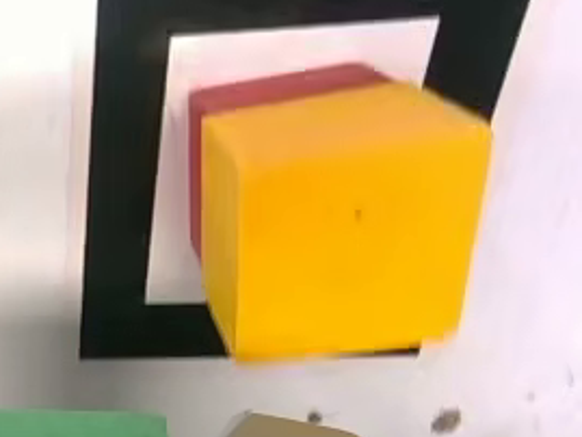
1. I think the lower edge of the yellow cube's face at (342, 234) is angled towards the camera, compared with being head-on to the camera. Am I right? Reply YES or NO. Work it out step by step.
Normal (right, down, forward): (0.26, 0.35, -0.90)
Result: NO
